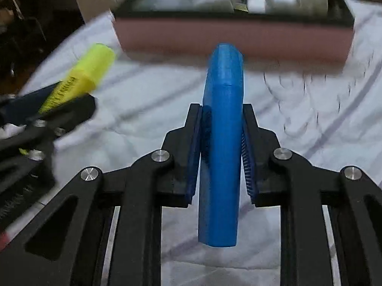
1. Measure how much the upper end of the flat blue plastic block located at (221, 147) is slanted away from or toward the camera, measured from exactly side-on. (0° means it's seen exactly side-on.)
9° away.
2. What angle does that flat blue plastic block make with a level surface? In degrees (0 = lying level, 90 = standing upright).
21°.
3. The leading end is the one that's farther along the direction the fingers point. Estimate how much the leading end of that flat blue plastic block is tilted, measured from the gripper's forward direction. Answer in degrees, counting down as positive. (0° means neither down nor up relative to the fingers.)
-45
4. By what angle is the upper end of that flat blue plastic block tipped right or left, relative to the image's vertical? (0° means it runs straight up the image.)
2° right.
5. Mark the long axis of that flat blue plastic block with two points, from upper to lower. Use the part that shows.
(225, 44) and (216, 247)
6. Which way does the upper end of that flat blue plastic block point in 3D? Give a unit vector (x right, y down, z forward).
x=0.08, y=-0.99, z=0.14
